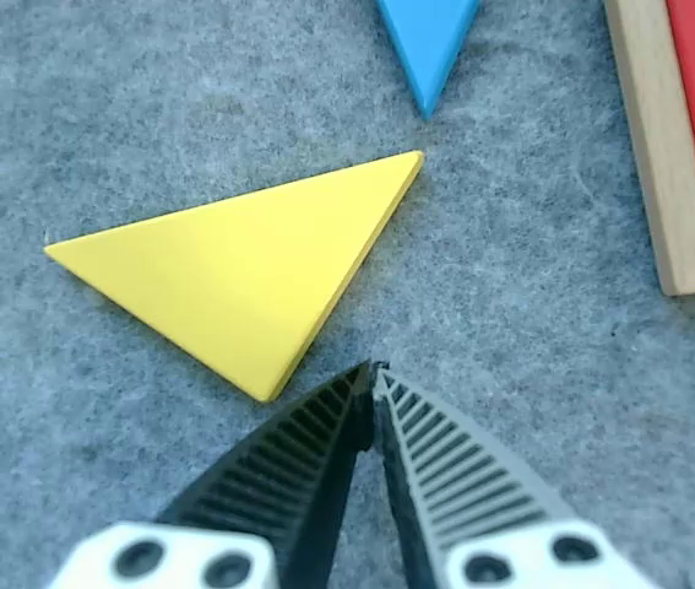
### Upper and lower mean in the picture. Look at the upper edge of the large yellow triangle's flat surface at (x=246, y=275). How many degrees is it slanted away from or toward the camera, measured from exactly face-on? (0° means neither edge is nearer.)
8° away

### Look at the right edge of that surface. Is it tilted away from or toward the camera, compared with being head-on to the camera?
Toward

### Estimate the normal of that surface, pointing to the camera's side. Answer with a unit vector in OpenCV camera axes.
[-0.21, -0.09, -0.97]

